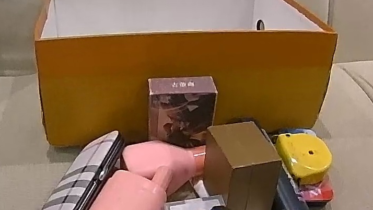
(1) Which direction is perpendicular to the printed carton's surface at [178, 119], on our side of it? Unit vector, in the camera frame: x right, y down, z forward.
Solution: x=0.13, y=0.46, z=-0.88
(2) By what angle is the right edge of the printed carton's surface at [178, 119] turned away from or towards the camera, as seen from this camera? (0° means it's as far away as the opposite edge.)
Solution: away by 8°
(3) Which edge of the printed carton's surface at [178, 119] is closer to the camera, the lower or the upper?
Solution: upper
